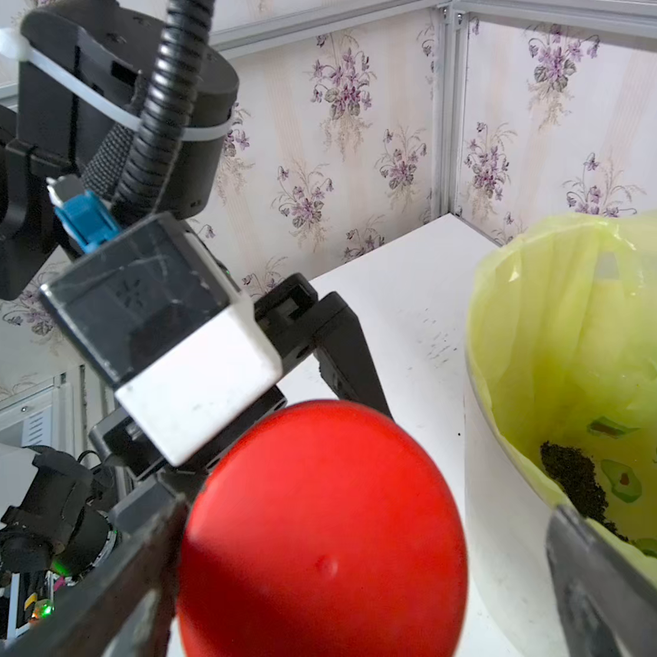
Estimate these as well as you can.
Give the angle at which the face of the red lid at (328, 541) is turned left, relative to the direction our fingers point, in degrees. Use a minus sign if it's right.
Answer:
-4
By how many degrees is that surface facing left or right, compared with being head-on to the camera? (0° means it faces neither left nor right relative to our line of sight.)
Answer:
Left by 1°.
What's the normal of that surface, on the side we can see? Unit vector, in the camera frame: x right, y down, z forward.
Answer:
x=-0.03, y=-0.13, z=-0.99
